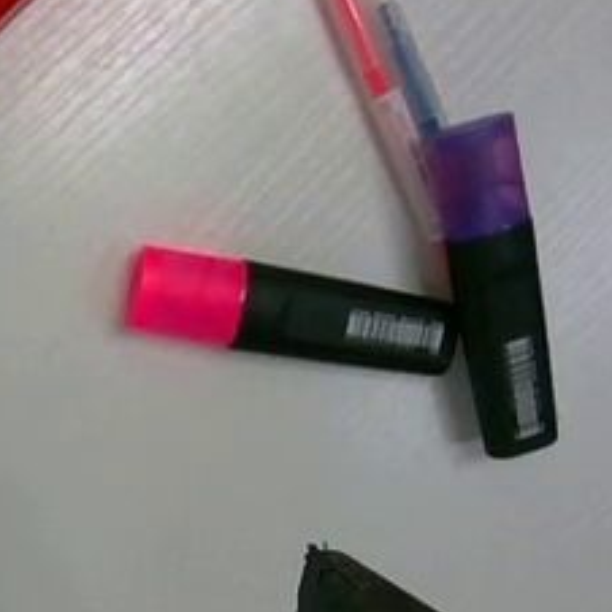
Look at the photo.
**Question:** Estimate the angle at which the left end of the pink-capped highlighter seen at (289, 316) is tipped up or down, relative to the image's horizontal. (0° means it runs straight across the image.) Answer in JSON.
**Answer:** {"direction": "up", "degrees": 10}

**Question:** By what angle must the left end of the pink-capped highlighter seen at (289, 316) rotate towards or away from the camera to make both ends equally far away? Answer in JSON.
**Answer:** {"turn": "away", "degrees": 22}

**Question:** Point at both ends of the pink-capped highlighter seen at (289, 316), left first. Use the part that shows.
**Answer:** (130, 289) and (456, 344)

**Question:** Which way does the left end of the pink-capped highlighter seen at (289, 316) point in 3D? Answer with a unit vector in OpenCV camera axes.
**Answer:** x=-0.91, y=-0.17, z=-0.38

